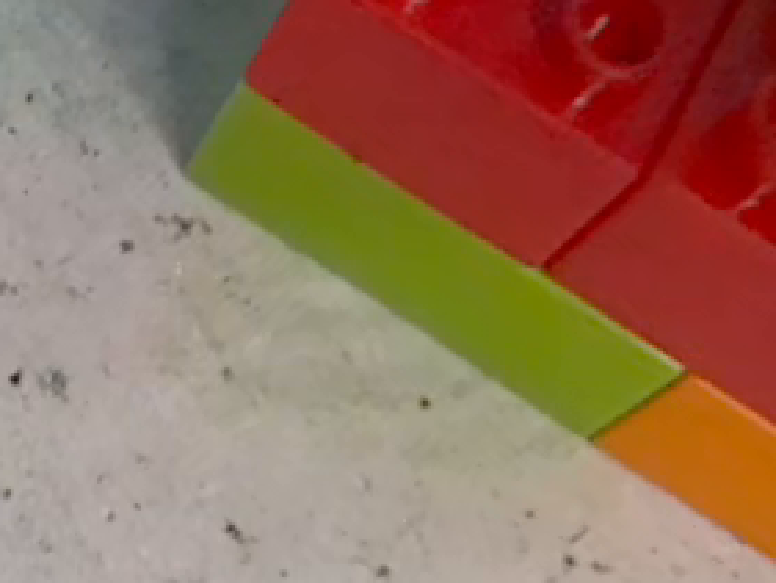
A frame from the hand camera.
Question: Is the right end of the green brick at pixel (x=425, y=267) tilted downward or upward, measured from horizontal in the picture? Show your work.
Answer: Ends: right (x=651, y=413); left (x=211, y=130)
Result: down

